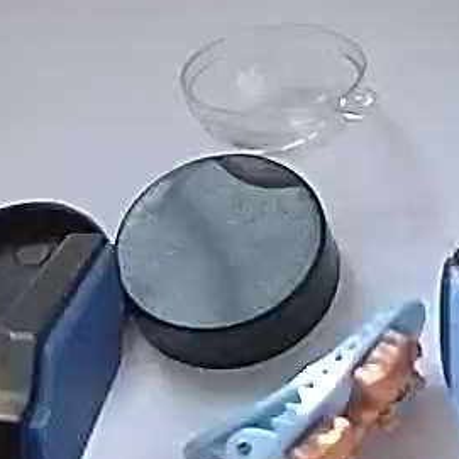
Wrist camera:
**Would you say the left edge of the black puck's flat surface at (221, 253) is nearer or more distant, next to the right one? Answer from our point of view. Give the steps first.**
Normal (right, down, forward): (-0.24, -0.53, -0.81)
Result: More distant

